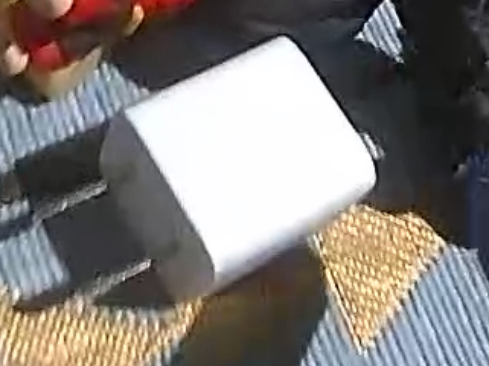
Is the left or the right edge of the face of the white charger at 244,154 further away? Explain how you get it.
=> Normal (right, down, forward): x=0.32, y=-0.25, z=-0.91
Result: the right edge
